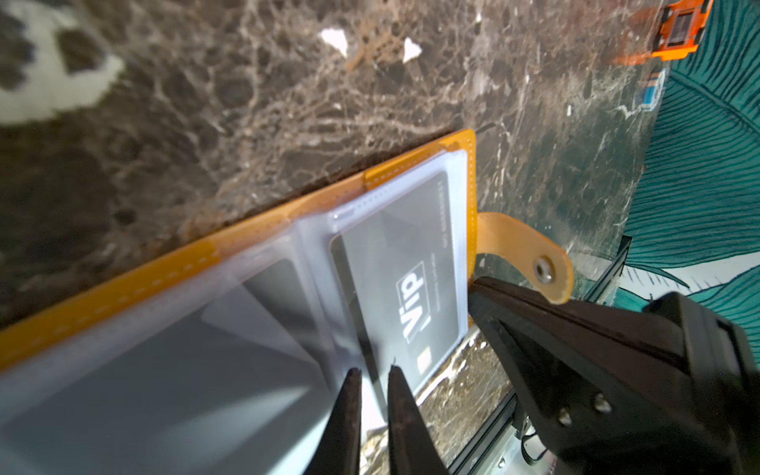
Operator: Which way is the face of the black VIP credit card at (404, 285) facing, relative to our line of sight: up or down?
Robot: down
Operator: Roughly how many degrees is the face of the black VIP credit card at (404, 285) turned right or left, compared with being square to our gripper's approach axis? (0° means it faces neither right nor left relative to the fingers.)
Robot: right by 39°
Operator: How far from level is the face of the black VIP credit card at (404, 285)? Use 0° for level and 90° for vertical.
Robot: 2°
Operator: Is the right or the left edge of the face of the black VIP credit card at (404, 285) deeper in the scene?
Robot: right
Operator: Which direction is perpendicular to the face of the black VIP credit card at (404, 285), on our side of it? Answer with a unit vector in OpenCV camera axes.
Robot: [0.65, 0.26, -0.71]
